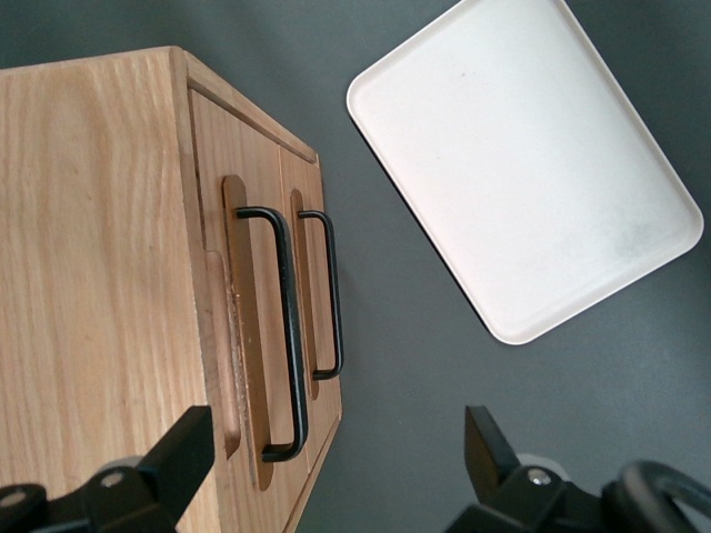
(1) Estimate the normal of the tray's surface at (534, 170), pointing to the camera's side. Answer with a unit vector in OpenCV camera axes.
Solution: x=-0.15, y=0.09, z=-0.98
